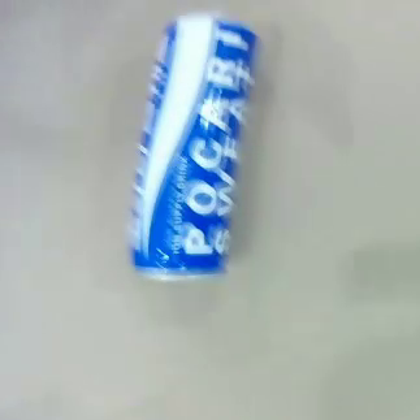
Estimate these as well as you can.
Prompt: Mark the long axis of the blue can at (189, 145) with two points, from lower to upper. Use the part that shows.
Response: (178, 277) and (213, 15)

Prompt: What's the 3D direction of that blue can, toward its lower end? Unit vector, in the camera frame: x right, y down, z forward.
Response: x=-0.07, y=1.00, z=0.02

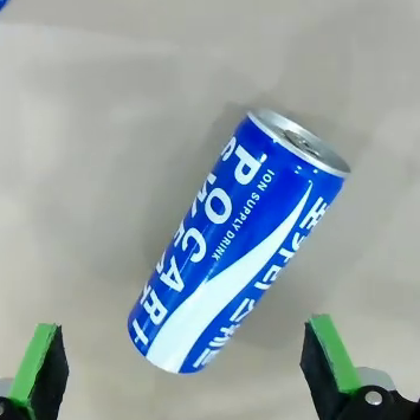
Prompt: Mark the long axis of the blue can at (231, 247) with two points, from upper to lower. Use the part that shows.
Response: (305, 130) and (153, 363)

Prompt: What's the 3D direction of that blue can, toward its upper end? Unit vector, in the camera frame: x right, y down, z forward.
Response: x=0.46, y=-0.79, z=-0.41

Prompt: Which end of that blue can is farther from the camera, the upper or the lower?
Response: Lower.

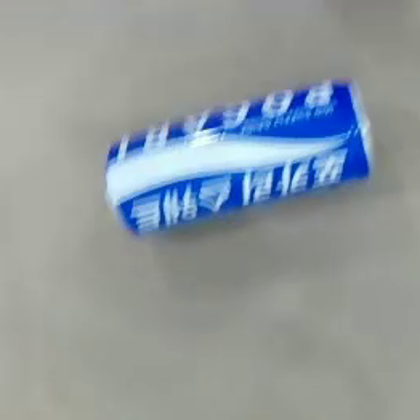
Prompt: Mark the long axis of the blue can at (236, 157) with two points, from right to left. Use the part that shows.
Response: (368, 126) and (107, 197)

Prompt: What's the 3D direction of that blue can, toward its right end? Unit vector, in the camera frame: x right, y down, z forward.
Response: x=0.94, y=-0.26, z=-0.22

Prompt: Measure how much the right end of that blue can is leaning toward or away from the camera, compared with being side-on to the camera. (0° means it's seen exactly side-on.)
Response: 9 deg toward.

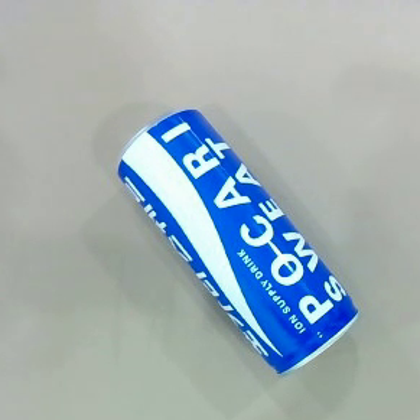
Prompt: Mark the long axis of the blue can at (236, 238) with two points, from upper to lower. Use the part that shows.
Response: (149, 124) and (320, 353)

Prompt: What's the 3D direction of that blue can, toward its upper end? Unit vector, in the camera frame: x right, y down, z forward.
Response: x=-0.59, y=-0.78, z=0.20

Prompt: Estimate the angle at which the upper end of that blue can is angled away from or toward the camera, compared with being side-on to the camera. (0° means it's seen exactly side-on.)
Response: 8 deg away.

